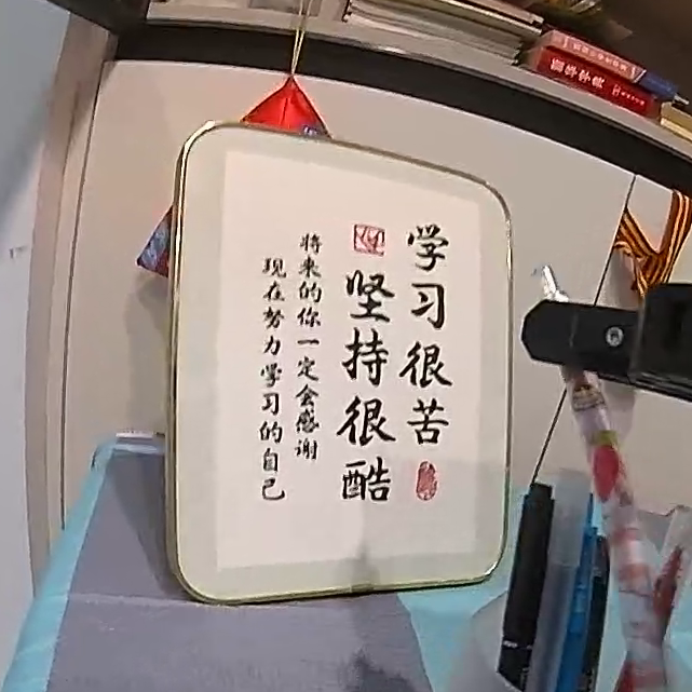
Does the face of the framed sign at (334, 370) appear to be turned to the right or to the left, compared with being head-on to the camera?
right

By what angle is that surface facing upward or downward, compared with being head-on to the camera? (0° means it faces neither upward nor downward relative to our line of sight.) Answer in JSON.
{"direction": "up", "degrees": 7}

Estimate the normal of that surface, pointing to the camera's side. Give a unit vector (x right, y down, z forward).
[0.45, -0.15, -0.88]

